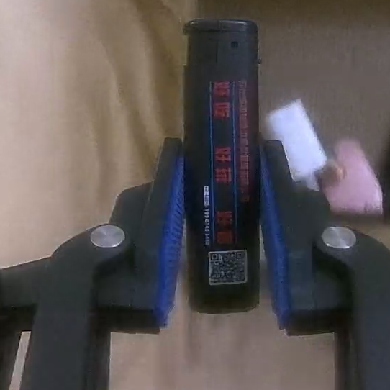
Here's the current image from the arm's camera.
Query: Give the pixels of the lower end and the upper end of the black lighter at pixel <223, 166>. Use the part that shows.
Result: <225, 312> and <221, 19>
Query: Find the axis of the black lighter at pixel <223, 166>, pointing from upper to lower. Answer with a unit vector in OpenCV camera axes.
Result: (0.01, 1.00, 0.07)
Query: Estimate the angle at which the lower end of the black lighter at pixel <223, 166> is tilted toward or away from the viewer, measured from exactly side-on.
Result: 1 degree away
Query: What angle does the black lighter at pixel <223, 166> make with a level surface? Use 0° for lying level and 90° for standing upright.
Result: 13 degrees
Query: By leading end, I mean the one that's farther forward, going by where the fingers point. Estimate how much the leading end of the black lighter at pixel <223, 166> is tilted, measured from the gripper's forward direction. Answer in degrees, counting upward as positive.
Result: 58
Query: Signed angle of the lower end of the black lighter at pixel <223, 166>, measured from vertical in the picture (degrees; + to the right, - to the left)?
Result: 1
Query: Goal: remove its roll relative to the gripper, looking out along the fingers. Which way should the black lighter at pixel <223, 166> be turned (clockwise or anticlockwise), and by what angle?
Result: turn it 1 degree clockwise
